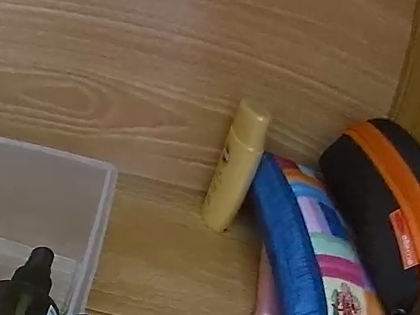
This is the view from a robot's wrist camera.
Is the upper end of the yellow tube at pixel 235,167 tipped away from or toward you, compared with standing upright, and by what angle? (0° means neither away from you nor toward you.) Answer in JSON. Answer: {"direction": "toward", "degrees": 1}
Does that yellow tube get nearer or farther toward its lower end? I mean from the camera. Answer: farther
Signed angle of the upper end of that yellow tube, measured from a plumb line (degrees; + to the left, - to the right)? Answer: 1
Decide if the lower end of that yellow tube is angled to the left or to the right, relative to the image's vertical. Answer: left
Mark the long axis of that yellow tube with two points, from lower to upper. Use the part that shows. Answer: 211,230 and 256,104
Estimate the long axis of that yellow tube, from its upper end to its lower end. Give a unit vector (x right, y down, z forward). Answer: x=-0.31, y=0.85, z=0.42
